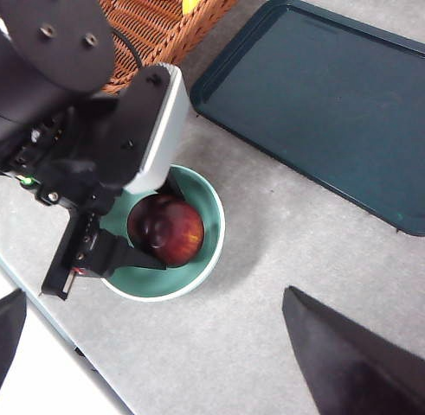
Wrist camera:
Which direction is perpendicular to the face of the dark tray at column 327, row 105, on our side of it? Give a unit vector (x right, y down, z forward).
x=-0.20, y=-0.36, z=-0.91
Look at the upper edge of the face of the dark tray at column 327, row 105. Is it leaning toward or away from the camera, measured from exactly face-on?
away from the camera
